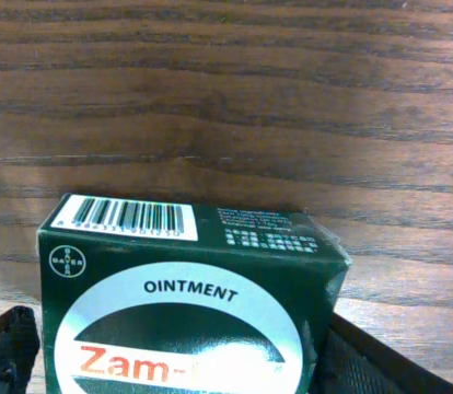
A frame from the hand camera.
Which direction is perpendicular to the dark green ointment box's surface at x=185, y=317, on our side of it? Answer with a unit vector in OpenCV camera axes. [0.15, 0.25, -0.96]
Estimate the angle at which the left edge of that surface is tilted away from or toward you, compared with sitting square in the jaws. 2° away
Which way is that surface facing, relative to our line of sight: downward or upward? Down
